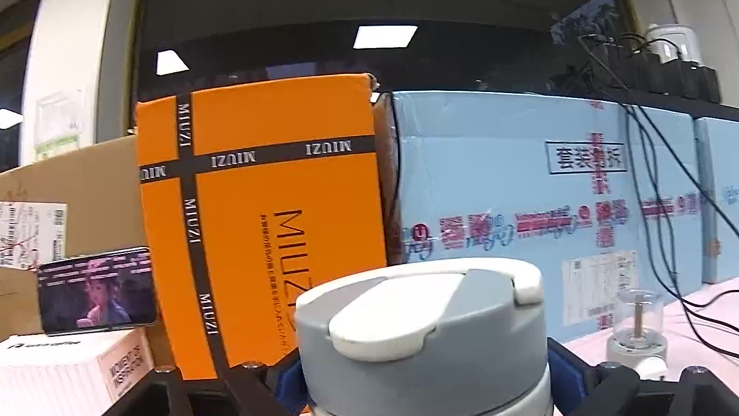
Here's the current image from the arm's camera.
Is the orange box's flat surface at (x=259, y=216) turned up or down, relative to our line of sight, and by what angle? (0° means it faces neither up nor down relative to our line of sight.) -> Down by 4 degrees
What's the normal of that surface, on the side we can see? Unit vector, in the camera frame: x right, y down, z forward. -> x=0.18, y=0.05, z=-0.98
